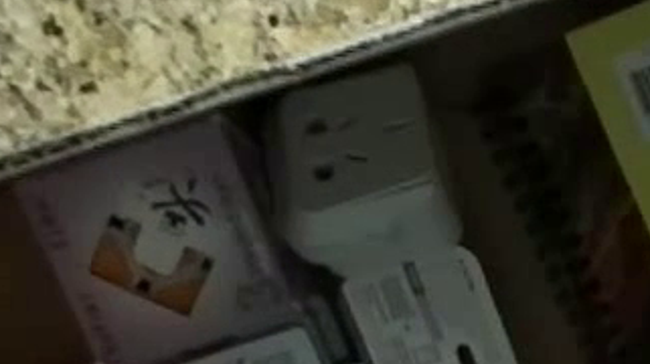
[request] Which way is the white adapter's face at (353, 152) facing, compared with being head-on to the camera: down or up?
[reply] up
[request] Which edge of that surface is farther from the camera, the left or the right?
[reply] the left edge
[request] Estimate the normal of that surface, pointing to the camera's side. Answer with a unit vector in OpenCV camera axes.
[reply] [-0.28, -0.55, -0.79]
